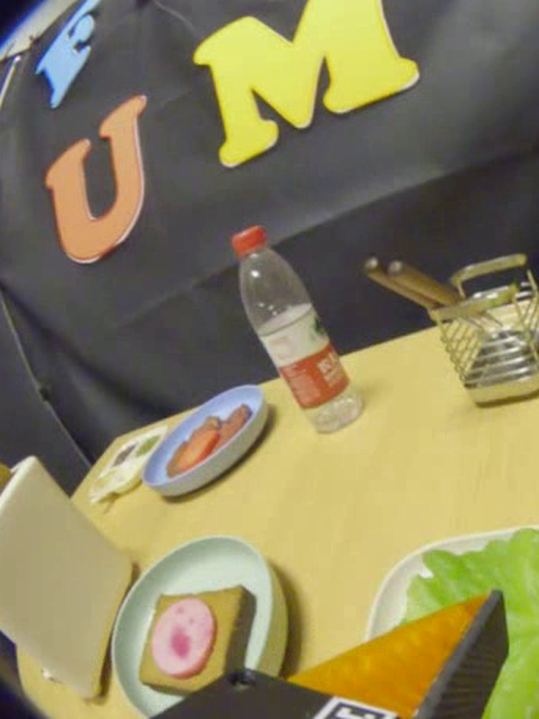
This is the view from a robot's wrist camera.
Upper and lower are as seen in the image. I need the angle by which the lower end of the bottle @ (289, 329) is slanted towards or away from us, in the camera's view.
away from us by 8 deg
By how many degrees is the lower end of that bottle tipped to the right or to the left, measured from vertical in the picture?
to the right by 28 deg
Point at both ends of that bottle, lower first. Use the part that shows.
(346, 424) and (244, 230)
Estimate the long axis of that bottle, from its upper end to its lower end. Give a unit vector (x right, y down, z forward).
x=0.49, y=0.86, z=0.17
